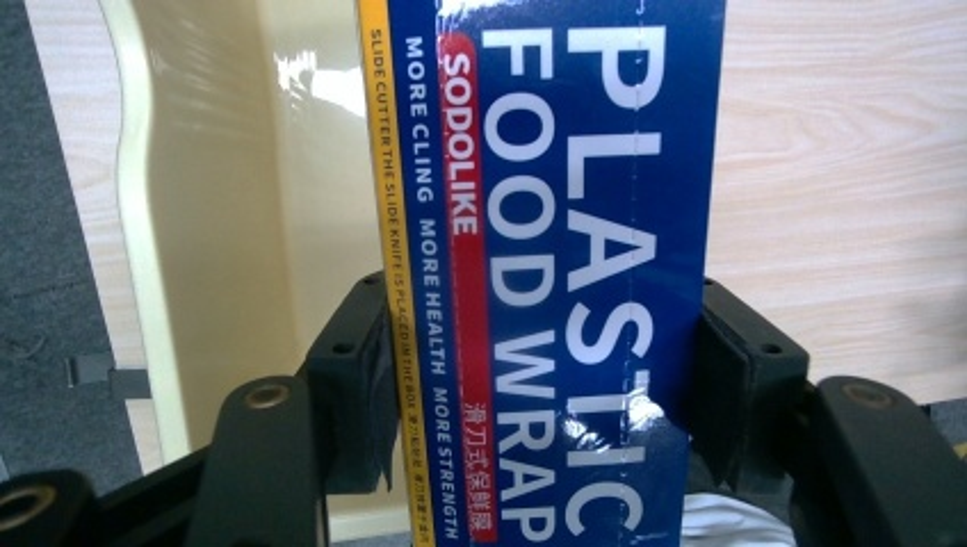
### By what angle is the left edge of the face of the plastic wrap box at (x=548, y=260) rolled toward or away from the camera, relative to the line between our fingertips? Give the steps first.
Normal (right, down, forward): [0.03, 0.25, -0.97]
Line between the fingertips: [1.00, 0.00, 0.00]
Result: 2° toward.

